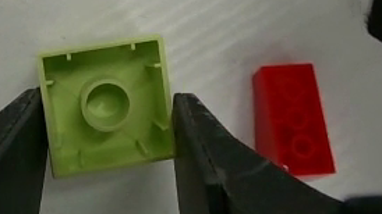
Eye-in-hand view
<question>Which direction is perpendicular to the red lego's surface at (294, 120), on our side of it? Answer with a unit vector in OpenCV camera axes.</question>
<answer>x=0.14, y=-0.25, z=-0.96</answer>
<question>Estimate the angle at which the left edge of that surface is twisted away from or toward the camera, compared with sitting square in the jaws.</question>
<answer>3 degrees toward the camera</answer>
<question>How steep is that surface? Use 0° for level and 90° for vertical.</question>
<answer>21 degrees</answer>
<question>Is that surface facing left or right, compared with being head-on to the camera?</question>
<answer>right</answer>
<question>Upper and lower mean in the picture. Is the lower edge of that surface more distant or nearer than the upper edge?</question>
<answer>nearer</answer>
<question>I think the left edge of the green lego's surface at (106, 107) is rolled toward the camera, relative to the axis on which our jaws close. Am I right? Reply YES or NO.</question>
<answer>YES</answer>
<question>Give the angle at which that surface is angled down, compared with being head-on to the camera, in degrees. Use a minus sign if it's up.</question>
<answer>3</answer>
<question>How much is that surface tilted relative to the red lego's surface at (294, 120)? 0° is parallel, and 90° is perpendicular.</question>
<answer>17 degrees</answer>
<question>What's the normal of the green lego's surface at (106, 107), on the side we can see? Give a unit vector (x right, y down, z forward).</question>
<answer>x=0.22, y=0.04, z=-0.97</answer>
